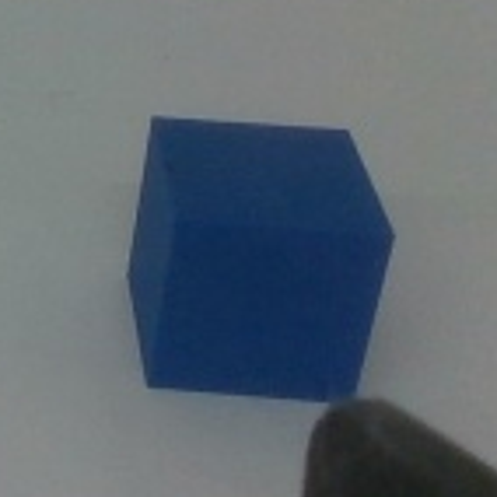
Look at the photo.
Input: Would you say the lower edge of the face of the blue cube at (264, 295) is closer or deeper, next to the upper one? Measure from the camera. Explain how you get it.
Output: Normal (right, down, forward): (0.18, 0.60, -0.78)
Result: Deeper.
